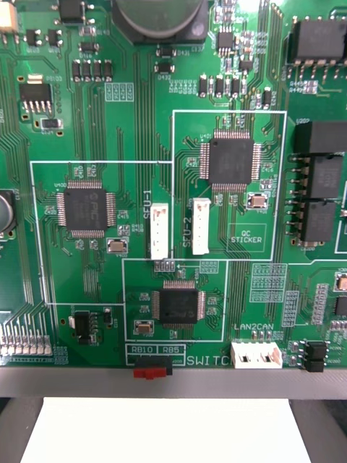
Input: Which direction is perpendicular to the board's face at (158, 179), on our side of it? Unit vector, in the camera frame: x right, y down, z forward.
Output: x=0.01, y=0.27, z=-0.96
